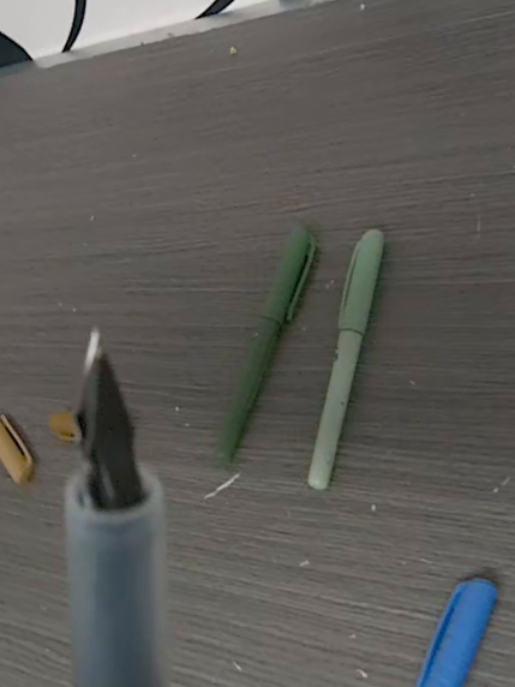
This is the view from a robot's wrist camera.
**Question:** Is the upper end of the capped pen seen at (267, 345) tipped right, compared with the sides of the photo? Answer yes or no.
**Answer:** yes

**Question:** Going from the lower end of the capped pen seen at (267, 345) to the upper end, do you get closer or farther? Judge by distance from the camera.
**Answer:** farther

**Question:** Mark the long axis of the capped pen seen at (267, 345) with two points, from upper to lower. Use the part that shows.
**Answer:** (311, 227) and (221, 463)

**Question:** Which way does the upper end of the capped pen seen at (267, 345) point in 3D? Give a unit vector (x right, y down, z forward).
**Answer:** [0.37, -0.90, 0.25]

